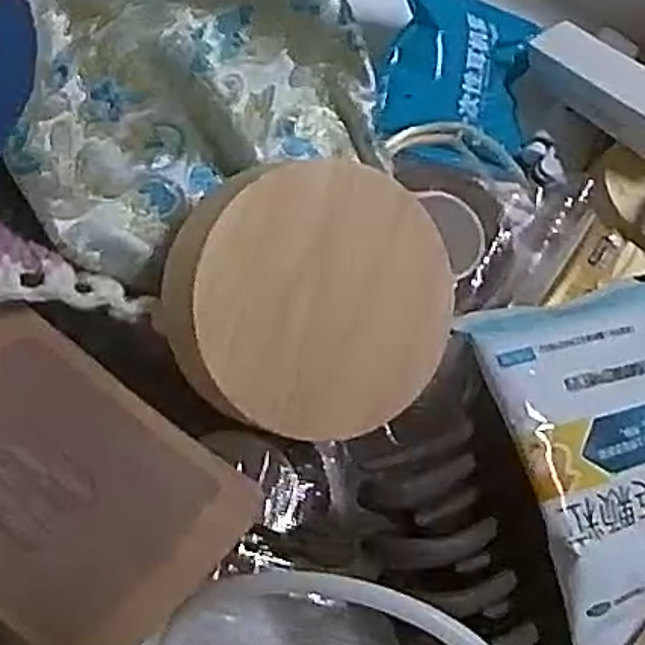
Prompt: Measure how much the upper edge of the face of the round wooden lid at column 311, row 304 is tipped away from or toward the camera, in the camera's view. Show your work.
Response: Normal (right, down, forward): x=0.49, y=0.02, z=-0.87
Result: 0 degrees

